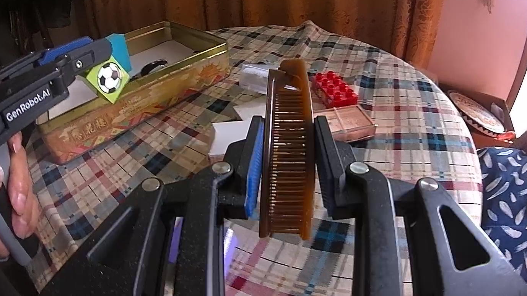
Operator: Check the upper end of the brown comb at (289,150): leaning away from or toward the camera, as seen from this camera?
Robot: away
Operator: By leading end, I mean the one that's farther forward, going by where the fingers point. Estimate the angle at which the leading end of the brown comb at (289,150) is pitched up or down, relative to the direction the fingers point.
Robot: 30 deg up
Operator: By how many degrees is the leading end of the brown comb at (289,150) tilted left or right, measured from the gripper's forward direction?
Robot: 1 deg right
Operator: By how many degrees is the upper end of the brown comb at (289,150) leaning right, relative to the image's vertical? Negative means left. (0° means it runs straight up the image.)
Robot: 1
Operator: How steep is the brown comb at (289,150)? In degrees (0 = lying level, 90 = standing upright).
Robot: 19 deg
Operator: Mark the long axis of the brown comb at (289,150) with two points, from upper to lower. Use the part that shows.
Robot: (290,59) and (287,239)
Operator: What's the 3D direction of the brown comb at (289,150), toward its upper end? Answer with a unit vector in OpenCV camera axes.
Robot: x=0.08, y=-0.91, z=0.41
